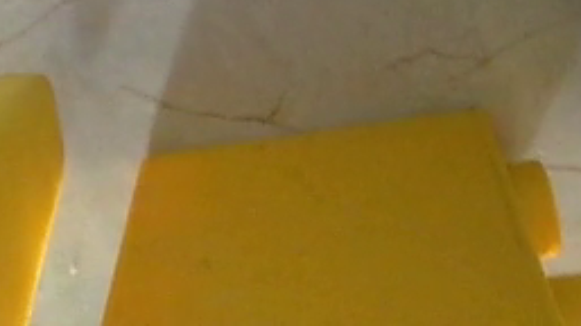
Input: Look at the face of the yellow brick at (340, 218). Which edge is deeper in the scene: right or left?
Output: The left edge.
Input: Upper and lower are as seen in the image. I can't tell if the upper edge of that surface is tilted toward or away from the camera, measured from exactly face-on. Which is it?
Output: Away from the camera.
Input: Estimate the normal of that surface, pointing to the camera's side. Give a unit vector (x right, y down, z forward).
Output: (-0.15, -0.80, -0.58)
